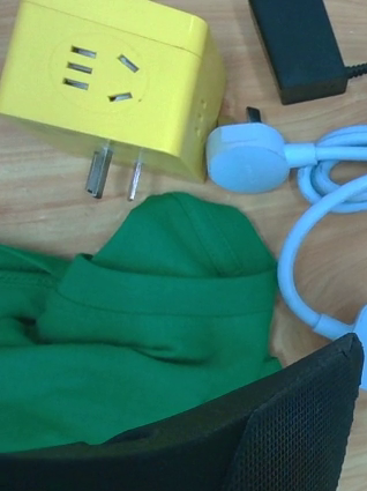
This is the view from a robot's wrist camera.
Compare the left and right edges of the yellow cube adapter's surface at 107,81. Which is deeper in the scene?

Left

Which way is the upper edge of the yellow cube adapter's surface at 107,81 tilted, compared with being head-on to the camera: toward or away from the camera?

Away

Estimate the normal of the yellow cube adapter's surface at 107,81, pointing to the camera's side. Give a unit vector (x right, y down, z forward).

(-0.19, -0.08, -0.98)

